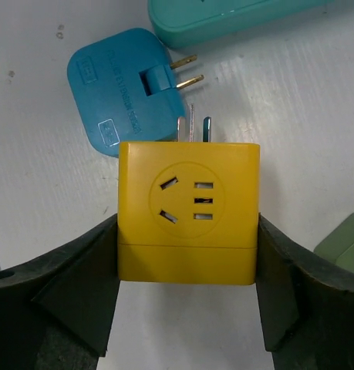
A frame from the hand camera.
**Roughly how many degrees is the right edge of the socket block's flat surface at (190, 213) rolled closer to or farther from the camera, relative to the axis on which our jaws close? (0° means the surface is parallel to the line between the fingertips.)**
1° closer to the camera

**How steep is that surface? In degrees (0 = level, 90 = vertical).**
1°

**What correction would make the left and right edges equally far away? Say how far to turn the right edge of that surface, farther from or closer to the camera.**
turn it 3° farther from the camera

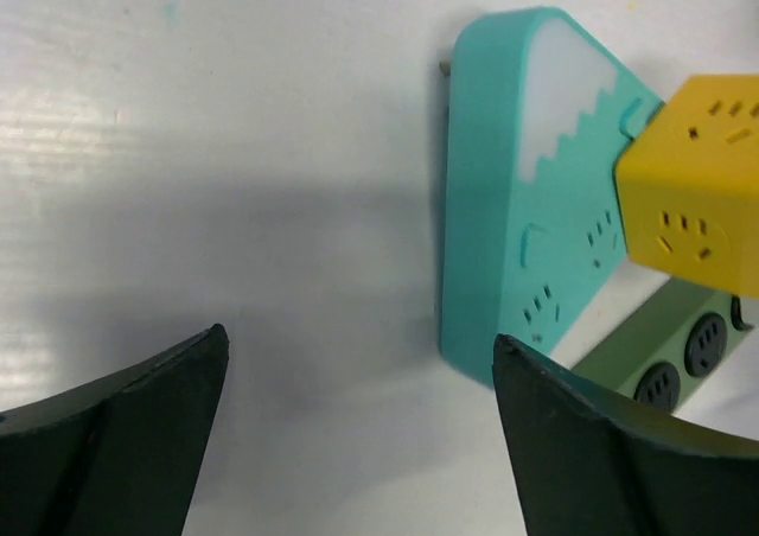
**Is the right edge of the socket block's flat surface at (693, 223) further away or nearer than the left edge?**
nearer

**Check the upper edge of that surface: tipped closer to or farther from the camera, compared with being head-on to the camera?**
closer to the camera

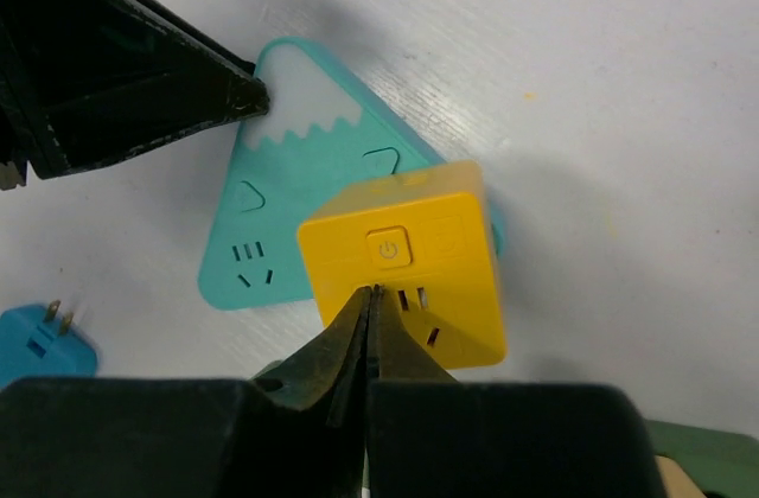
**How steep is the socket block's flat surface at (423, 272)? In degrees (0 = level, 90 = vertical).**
13°

